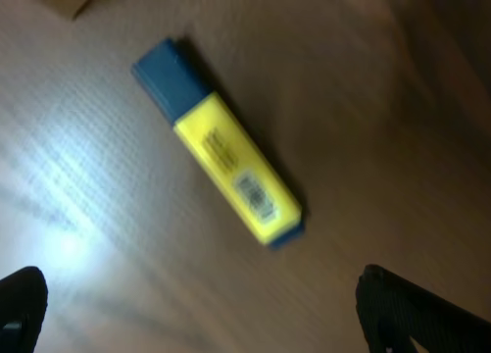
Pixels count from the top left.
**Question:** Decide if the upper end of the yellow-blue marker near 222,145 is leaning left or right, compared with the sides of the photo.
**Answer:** left

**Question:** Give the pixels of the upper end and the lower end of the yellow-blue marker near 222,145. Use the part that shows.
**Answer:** 153,49 and 290,239

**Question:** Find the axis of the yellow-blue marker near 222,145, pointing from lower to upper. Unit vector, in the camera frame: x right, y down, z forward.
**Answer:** [-0.57, -0.80, -0.22]

